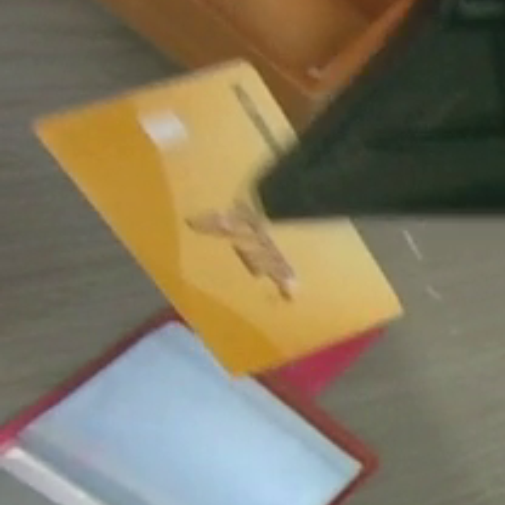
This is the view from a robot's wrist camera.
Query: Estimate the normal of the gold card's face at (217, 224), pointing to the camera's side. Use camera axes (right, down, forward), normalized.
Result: x=0.05, y=0.32, z=-0.95
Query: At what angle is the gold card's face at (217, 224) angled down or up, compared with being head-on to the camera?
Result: 18° down.
